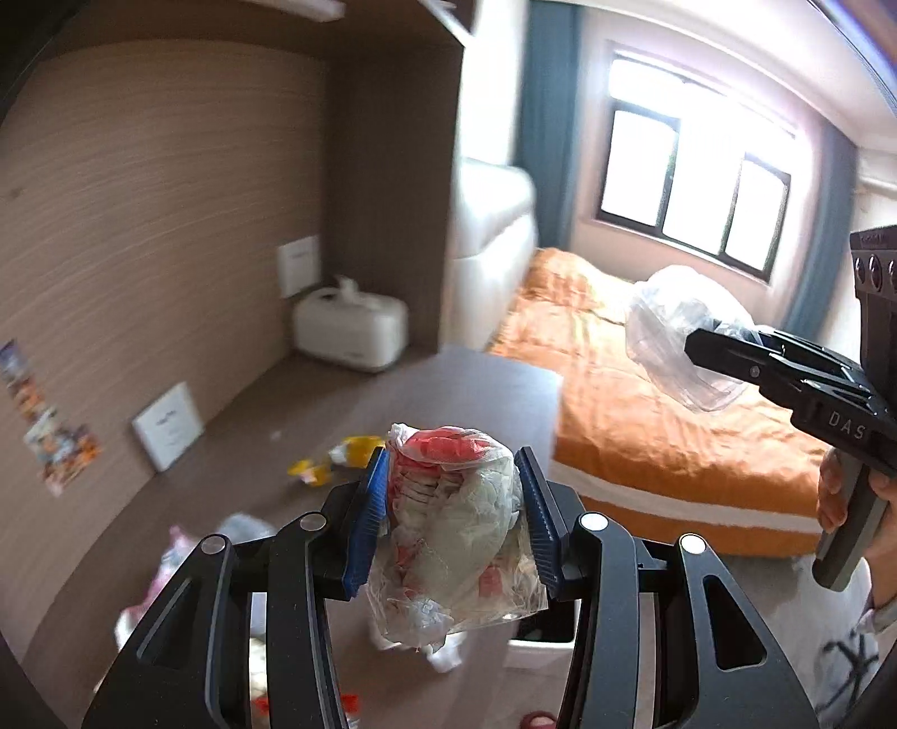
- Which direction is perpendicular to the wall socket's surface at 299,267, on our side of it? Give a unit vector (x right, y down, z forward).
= x=0.94, y=0.25, z=-0.25
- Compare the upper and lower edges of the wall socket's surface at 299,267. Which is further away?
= The lower edge.
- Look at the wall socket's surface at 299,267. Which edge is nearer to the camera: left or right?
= The left edge.
